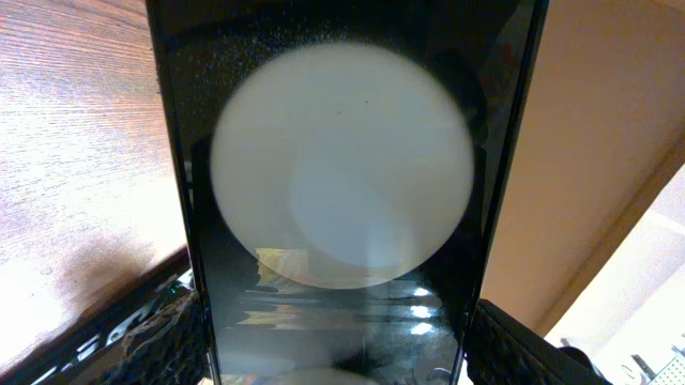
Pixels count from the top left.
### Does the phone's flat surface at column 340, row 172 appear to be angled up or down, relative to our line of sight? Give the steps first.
Normal (right, down, forward): [-0.01, 0.38, -0.92]
Result: Down.

